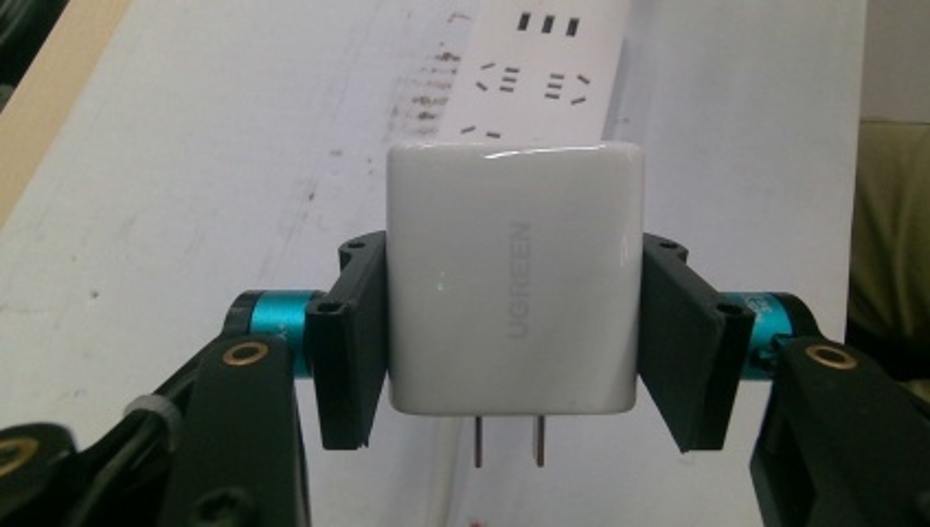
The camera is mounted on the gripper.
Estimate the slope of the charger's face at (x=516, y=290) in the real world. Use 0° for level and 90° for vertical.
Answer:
23°
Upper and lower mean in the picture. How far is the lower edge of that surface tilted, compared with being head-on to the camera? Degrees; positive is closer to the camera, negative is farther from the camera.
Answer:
-8
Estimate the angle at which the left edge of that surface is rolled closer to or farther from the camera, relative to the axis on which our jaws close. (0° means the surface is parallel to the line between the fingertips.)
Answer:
1° farther from the camera
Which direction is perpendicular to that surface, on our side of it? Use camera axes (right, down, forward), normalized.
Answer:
[-0.02, 0.08, -1.00]
